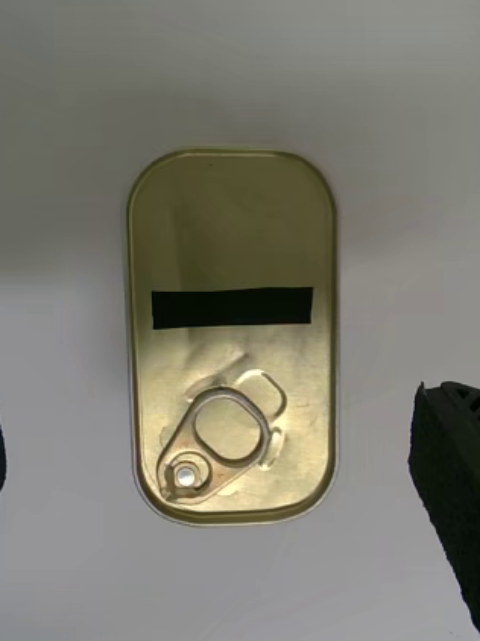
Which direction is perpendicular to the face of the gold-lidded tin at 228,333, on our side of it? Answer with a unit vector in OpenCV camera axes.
(0.07, 0.06, -1.00)
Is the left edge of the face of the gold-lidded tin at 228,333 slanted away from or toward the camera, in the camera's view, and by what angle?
3° toward
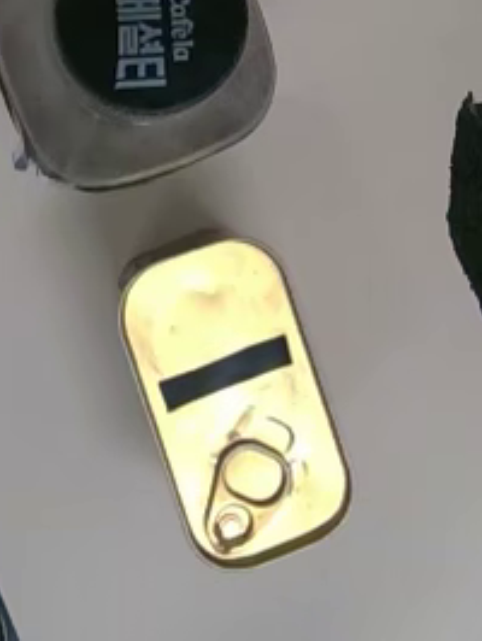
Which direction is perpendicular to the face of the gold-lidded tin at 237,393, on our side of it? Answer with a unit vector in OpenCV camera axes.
(0.18, 0.20, -0.96)
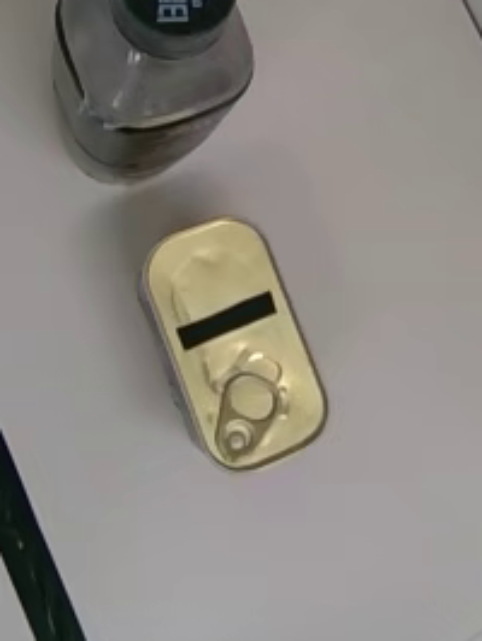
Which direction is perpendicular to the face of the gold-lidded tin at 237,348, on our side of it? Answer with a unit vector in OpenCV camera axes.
(0.20, -0.08, -0.98)
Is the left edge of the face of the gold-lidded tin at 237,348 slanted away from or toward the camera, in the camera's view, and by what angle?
11° toward
